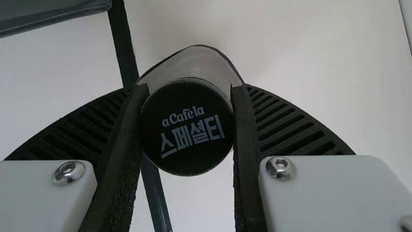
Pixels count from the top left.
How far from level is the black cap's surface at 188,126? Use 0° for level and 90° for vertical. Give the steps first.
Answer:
Normal (right, down, forward): [-0.07, 0.31, -0.95]
Up: [0.01, 0.12, -0.99]
Result: 12 degrees.
